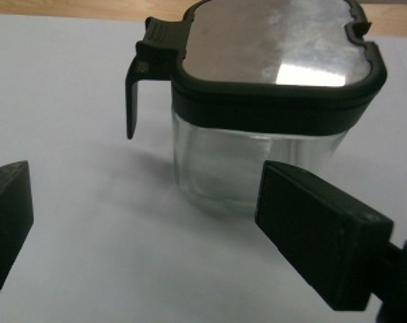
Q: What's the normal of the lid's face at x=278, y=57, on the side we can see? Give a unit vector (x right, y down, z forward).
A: (0.08, -0.57, -0.81)
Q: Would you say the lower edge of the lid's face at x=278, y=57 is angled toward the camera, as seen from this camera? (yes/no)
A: Yes.
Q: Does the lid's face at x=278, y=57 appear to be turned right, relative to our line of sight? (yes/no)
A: Yes.
